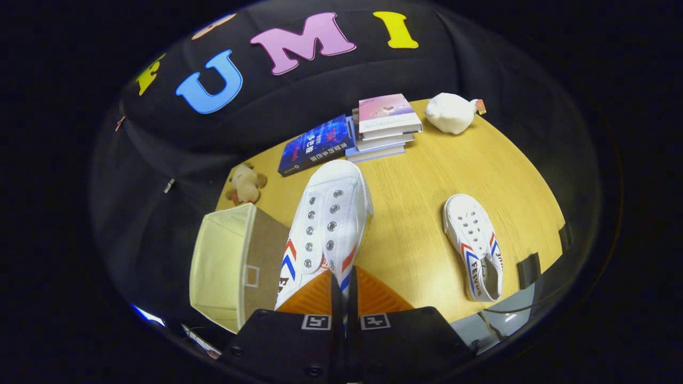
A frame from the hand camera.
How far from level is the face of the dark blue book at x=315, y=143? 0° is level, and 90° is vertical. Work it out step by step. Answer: Normal (right, down, forward): [-0.49, -0.50, -0.71]
Up: [-0.36, -0.54, -0.76]
Result: 8°
